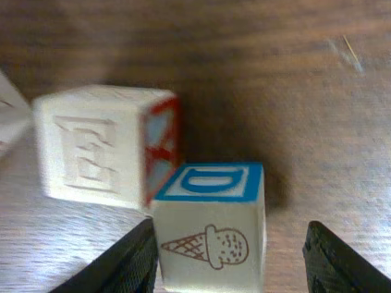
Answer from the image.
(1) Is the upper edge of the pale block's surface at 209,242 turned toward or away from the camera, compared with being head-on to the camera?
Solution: Toward
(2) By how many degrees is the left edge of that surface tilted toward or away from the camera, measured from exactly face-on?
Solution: 10° away
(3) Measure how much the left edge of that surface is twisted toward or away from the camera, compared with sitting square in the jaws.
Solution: 5° away
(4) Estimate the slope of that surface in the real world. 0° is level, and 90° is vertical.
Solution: 5°
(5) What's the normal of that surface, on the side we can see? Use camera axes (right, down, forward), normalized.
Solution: (-0.20, 0.23, -0.95)
